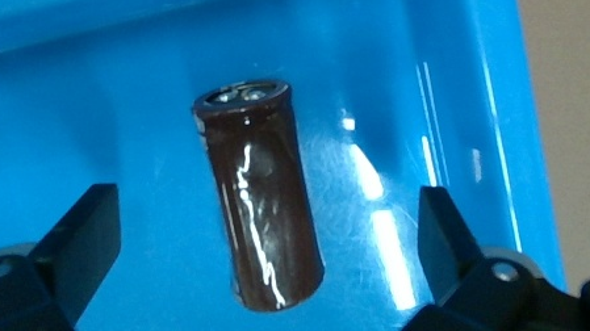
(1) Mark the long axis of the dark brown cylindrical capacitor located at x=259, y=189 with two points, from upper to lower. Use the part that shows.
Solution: x=235, y=84 and x=287, y=307
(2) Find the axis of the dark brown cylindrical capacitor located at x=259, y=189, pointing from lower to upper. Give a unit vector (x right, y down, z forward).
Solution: x=-0.20, y=-0.89, z=-0.40
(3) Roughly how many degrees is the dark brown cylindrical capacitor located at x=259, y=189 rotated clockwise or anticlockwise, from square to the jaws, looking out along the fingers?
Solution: Anticlockwise by 10°
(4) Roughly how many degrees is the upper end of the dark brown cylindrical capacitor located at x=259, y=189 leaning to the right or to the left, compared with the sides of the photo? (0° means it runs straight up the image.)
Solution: Left by 13°
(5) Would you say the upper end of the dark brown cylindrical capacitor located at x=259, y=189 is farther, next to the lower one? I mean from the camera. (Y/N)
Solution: N
